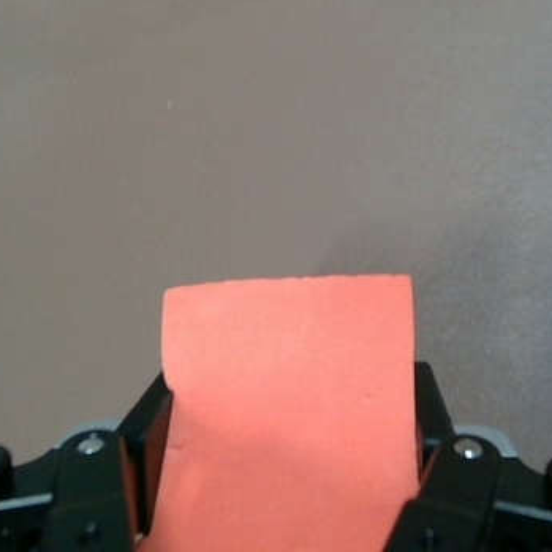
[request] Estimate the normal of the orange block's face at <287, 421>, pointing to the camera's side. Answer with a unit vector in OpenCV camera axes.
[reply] x=-0.21, y=-0.36, z=-0.91
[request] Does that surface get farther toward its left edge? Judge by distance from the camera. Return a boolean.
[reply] True
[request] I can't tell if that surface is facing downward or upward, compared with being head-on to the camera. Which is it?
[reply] Upward.
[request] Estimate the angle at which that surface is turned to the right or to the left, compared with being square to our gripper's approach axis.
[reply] 8 degrees to the left.
